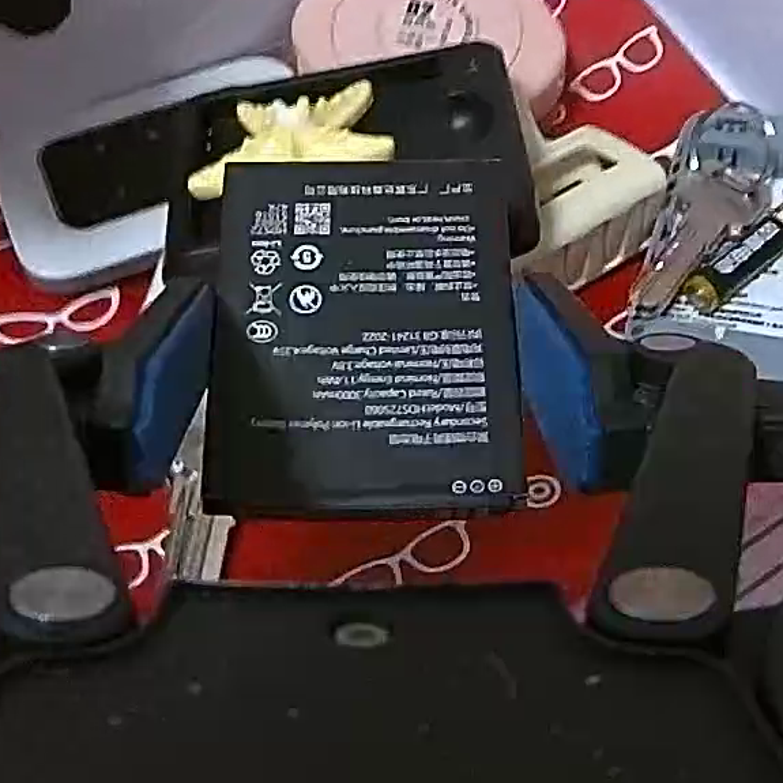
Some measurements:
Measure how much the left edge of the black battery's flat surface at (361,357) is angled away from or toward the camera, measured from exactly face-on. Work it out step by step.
Normal (right, down, forward): [-0.05, -0.38, -0.92]
Result: away from the camera by 5°

